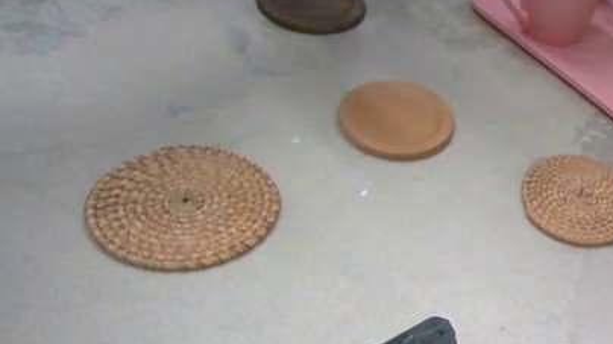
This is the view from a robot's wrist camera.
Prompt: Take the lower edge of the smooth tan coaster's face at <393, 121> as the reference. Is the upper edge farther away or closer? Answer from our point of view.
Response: farther away

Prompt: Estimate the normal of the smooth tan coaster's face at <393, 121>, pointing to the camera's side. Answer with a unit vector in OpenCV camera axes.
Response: [-0.06, -0.69, -0.72]

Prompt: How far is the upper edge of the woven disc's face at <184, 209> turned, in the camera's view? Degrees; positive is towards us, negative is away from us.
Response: -41

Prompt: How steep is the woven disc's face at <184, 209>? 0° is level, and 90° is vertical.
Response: 0 deg

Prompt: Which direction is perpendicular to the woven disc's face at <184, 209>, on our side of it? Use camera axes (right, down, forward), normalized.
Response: [-0.05, -0.69, -0.72]

